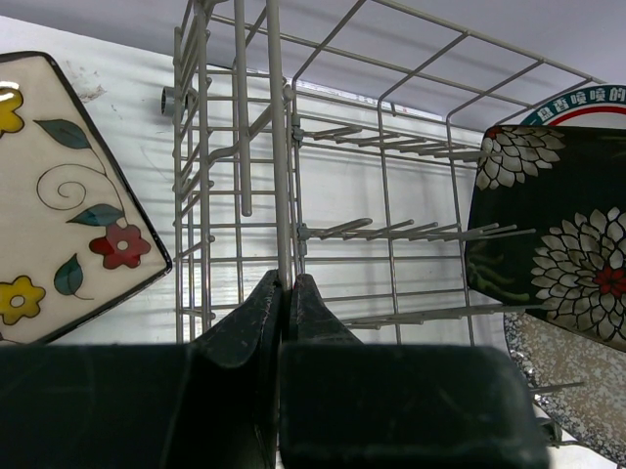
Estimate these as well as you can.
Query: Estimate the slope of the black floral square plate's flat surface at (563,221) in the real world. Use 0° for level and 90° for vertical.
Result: 85 degrees
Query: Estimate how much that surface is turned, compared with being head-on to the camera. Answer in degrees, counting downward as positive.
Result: 6
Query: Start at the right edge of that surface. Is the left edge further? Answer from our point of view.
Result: yes
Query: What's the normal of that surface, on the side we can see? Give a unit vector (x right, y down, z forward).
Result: x=-0.81, y=0.12, z=-0.57
